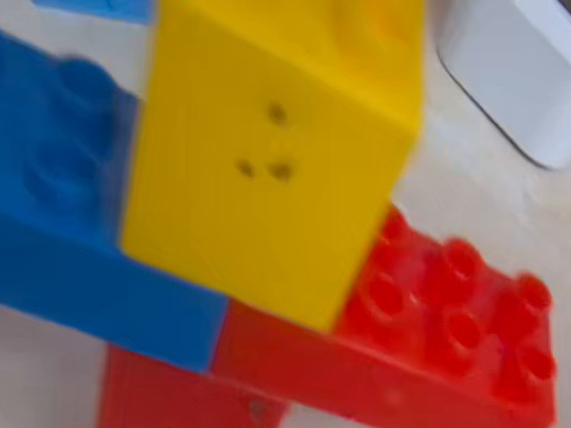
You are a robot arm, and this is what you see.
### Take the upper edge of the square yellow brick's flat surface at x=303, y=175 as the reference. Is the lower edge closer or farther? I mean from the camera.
farther

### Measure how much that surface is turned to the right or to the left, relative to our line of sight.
12 degrees left

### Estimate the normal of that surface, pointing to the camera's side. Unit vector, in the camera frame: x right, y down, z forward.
[-0.17, 0.63, -0.76]

